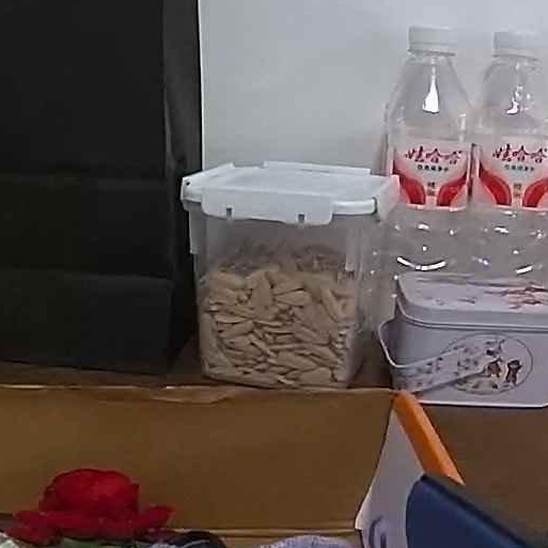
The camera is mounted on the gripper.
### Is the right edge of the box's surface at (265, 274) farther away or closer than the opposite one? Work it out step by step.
Normal (right, down, forward): (-0.24, 0.26, -0.94)
Result: Closer.

